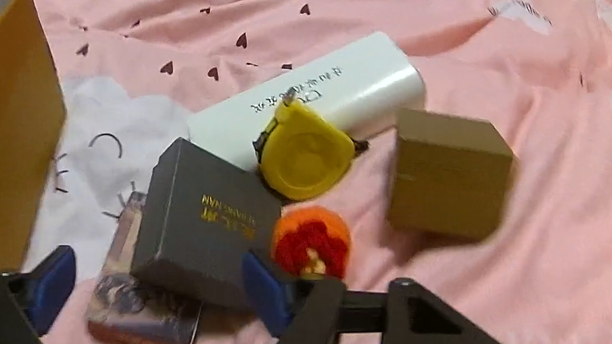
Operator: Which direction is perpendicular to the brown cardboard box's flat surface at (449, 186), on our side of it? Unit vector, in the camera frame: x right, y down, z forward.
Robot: (-0.19, 0.38, -0.90)
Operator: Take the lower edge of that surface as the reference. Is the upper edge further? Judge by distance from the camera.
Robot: No
